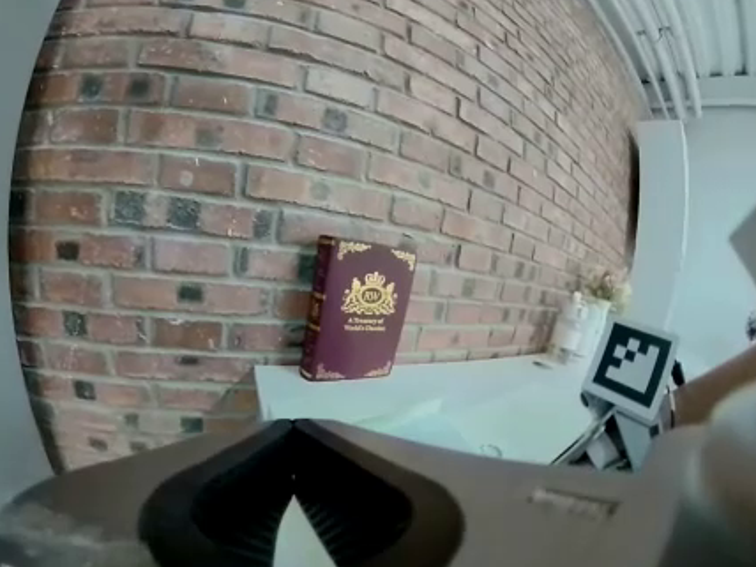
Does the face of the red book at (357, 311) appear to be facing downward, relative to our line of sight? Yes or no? yes
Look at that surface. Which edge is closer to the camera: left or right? the left edge
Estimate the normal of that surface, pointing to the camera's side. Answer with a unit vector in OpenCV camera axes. (0.57, 0.19, -0.80)
